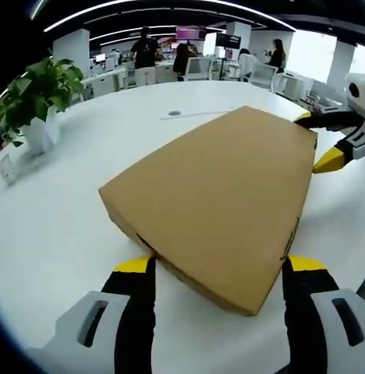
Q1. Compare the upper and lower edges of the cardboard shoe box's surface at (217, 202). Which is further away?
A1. Upper.

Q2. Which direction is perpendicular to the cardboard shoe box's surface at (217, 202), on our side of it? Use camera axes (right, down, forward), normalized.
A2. [-0.05, -0.69, -0.72]

